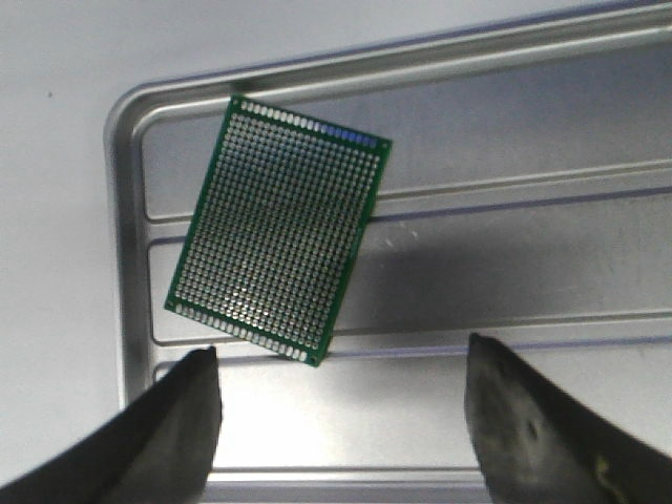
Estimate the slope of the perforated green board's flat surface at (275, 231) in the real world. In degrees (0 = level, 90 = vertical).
1 deg
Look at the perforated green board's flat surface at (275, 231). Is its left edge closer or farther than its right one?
Farther
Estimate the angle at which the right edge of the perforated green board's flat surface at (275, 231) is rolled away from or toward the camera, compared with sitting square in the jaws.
11 deg toward the camera
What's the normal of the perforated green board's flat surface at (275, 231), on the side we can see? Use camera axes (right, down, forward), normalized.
x=-0.19, y=-0.01, z=-0.98
